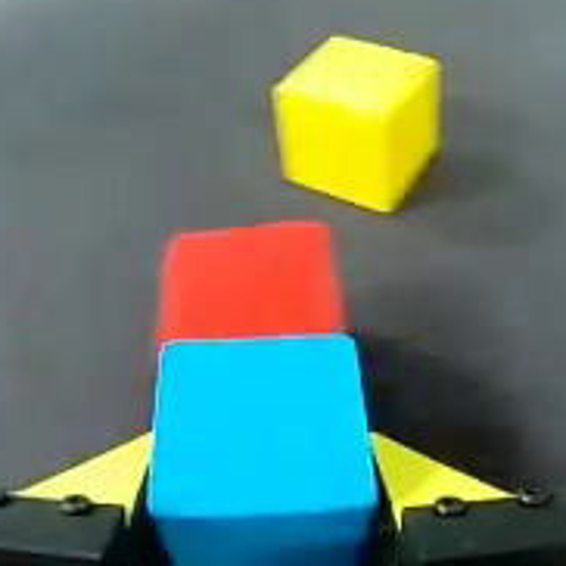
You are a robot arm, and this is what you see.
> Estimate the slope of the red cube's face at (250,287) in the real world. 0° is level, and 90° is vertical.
1 deg
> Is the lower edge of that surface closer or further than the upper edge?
Closer
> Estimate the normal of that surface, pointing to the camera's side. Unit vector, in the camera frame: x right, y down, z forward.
(-0.10, -0.67, -0.74)
